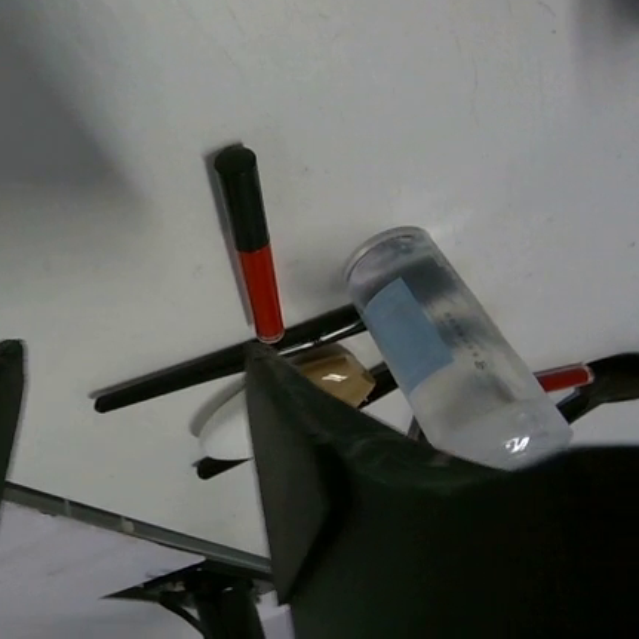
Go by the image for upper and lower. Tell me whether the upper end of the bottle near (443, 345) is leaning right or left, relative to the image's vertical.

Left.

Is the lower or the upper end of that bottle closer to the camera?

The lower end.

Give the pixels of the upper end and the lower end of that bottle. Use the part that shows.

(375, 236) and (519, 469)

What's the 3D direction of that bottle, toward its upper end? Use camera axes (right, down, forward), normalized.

(-0.35, -0.78, 0.53)

